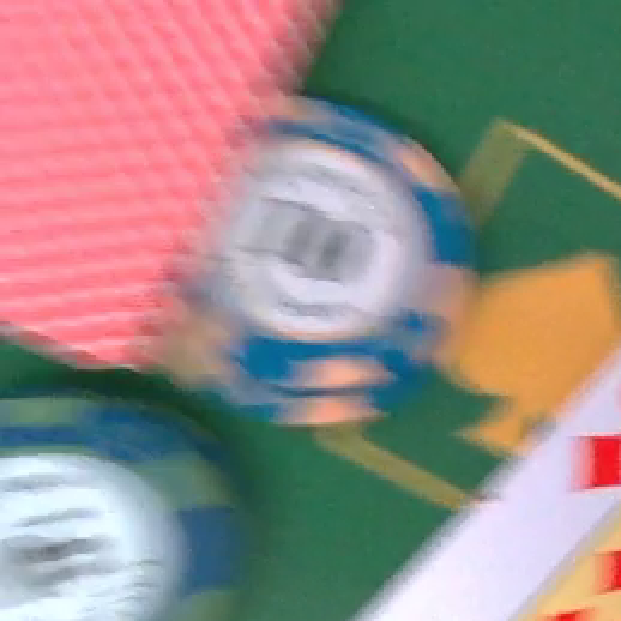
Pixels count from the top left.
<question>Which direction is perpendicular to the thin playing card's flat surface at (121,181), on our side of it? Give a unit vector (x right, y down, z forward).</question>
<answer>(-0.15, -0.28, -0.95)</answer>
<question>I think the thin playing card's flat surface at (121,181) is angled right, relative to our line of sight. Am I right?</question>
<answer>no</answer>
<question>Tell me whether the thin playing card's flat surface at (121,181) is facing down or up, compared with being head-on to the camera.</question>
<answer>up</answer>
